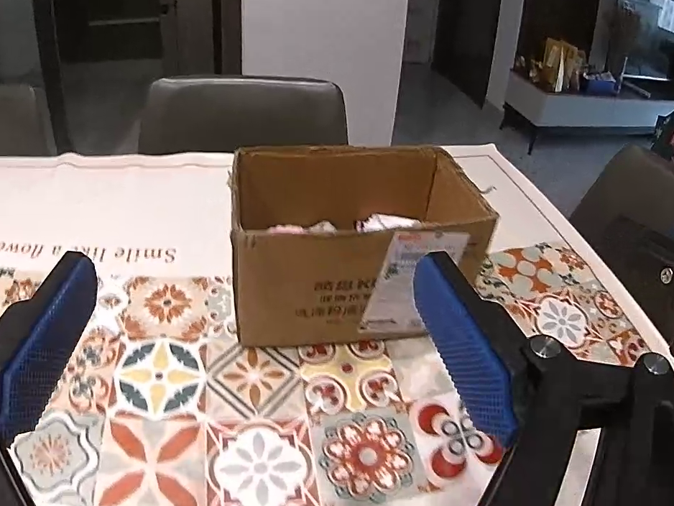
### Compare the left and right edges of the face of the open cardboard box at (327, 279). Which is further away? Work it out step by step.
Normal (right, down, forward): [0.17, 0.65, -0.74]
Result: The right edge.

